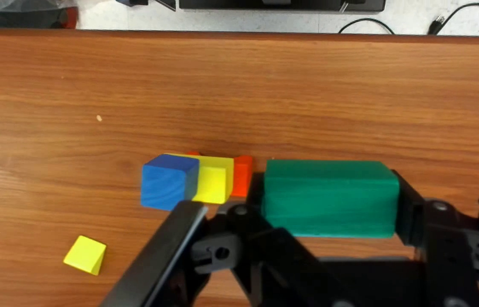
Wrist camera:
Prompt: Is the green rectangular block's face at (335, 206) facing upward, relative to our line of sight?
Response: No

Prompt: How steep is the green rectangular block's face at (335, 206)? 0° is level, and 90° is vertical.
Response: 6°

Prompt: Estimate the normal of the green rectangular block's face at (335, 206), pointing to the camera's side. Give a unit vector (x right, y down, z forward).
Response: (-0.15, 0.16, -0.98)

